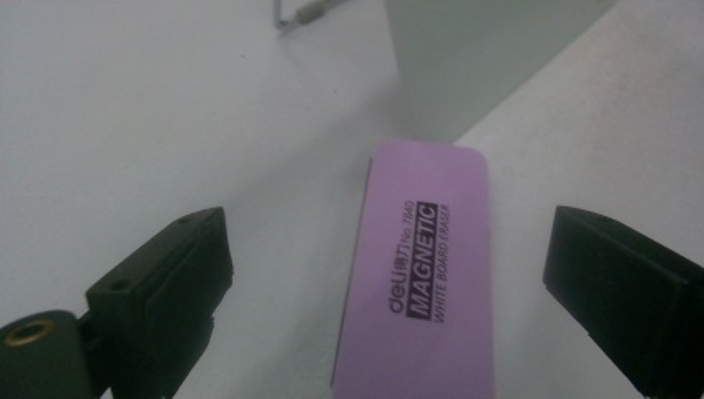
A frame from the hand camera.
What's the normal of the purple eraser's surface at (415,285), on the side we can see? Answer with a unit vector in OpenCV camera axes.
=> (0.00, -0.49, -0.87)
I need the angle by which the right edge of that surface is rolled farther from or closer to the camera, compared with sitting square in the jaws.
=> 0°
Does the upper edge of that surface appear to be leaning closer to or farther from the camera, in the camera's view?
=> farther
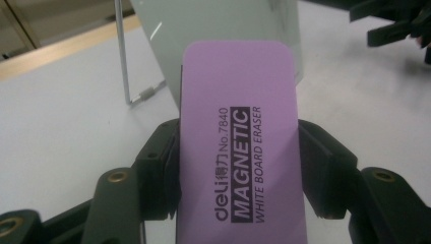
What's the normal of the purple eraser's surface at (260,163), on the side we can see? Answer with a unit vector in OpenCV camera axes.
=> (0.03, -0.18, -0.98)
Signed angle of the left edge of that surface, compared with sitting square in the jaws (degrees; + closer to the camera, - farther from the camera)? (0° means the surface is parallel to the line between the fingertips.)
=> 2
